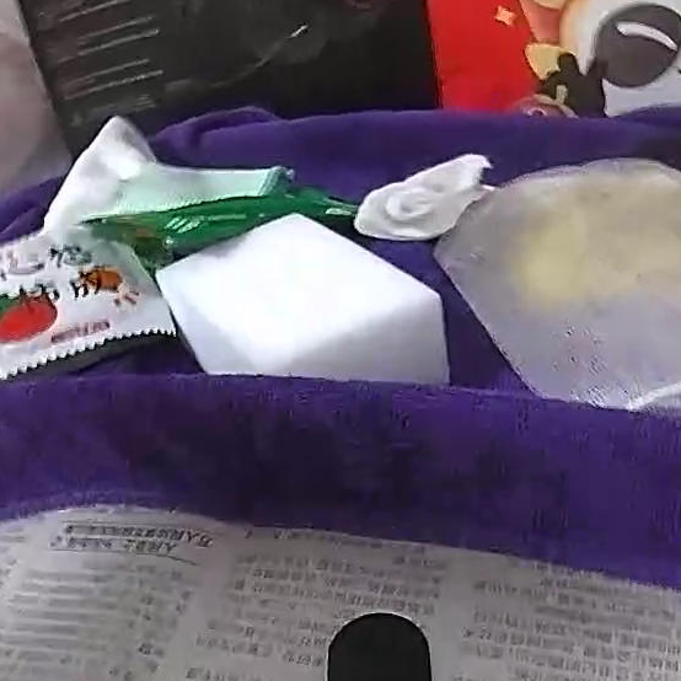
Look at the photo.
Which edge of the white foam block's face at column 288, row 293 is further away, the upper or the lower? Upper.
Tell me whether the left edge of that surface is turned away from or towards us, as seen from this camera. Away.
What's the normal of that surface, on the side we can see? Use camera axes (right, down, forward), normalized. [-0.19, -0.82, -0.54]
